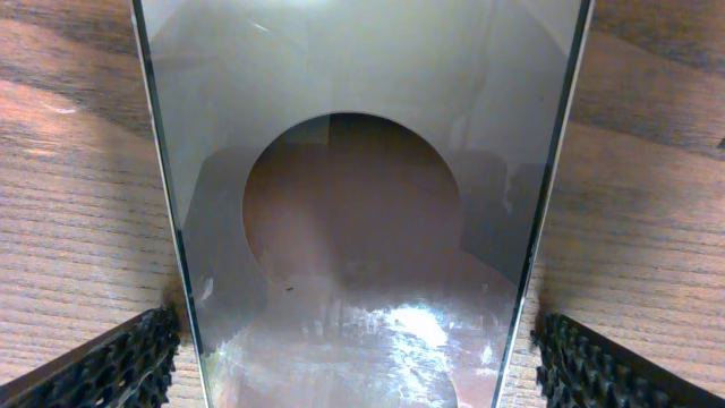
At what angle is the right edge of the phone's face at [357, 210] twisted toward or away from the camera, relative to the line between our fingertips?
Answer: 0°.
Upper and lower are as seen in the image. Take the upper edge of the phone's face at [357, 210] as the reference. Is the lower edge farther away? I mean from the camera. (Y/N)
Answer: Y
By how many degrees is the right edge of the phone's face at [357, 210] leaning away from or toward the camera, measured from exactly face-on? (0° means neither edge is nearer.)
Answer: 1° toward.
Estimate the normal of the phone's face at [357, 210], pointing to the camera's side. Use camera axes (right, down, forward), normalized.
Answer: [-0.01, 0.35, -0.94]
